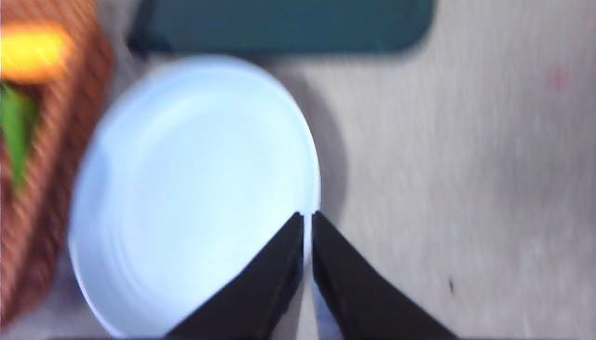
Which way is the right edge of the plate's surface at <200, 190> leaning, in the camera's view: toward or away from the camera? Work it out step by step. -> Normal (right, down, forward): [-0.39, -0.20, -0.90]
Result: Toward.
